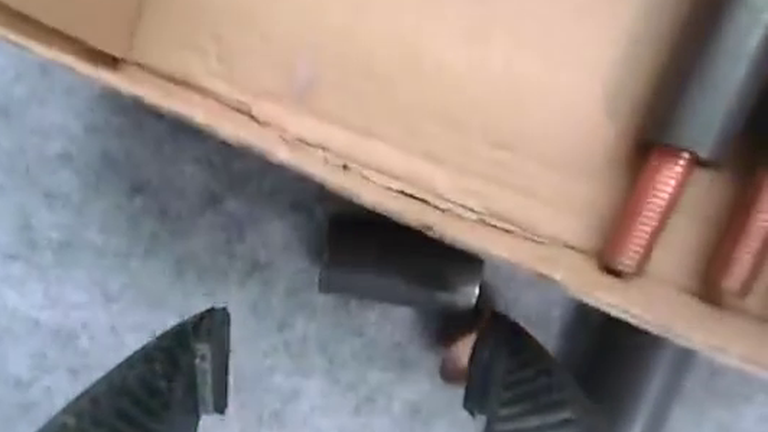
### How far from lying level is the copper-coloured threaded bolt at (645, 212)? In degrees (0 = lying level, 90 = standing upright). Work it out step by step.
Ends: upper (678, 148); lower (614, 274)
Axis, lower to upper (right, down, forward): [0.41, -0.91, -0.07]
Up: [-0.02, 0.12, -0.99]
Result: 3 deg

